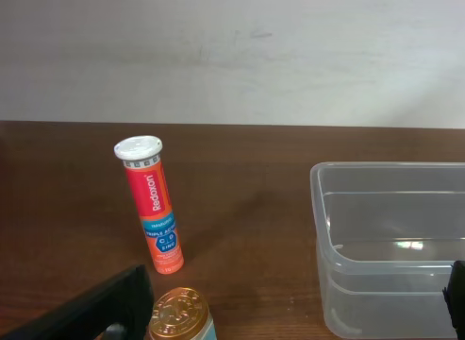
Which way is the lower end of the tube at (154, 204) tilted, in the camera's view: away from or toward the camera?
away from the camera
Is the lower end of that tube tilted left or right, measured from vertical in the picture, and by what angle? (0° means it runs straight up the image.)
right by 14 degrees
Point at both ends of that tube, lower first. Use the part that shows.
(171, 273) and (137, 136)
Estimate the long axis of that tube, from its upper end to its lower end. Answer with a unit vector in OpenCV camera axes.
(0.05, 0.84, 0.55)
